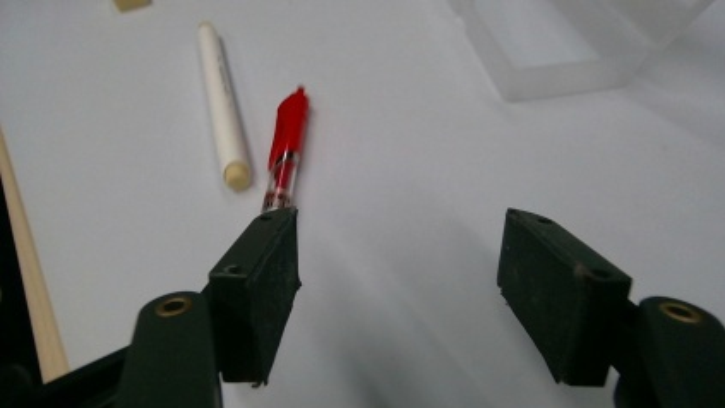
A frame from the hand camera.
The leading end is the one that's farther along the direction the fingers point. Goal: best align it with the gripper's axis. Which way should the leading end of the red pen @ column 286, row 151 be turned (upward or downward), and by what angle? Turn it 40 degrees down.
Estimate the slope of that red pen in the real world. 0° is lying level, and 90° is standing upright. 4 degrees.
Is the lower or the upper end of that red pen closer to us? Lower.
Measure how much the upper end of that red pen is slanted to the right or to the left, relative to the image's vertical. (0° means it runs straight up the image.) 10 degrees right.
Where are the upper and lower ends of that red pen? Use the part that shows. column 298, row 87 and column 275, row 213
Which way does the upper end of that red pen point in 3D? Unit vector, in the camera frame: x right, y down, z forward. x=0.03, y=-0.84, z=0.54
